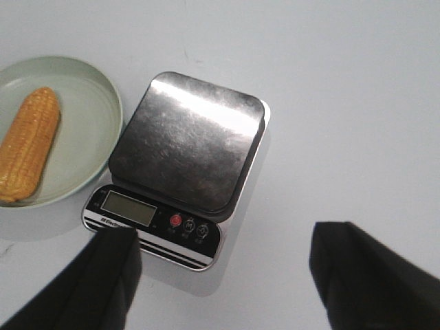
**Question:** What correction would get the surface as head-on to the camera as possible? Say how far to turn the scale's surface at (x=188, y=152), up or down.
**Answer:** Turn it down by 25 deg

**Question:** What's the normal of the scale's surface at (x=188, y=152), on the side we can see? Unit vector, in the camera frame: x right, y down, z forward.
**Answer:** [-0.01, -0.39, -0.92]

